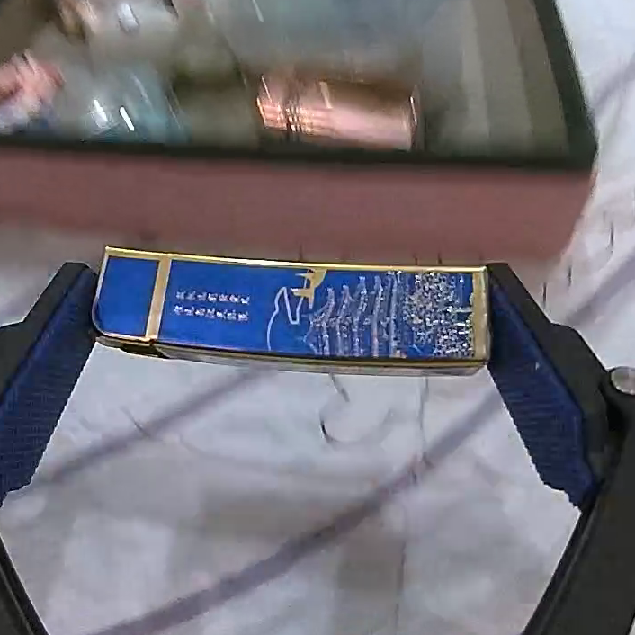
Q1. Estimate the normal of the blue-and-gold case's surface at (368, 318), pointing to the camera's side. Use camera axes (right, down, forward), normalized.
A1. x=-0.09, y=-0.25, z=-0.97

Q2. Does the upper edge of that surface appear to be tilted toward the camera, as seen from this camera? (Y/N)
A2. N

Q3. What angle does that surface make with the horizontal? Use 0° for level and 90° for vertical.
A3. 8°.

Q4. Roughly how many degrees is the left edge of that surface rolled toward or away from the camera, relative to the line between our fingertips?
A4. Away by 9°.

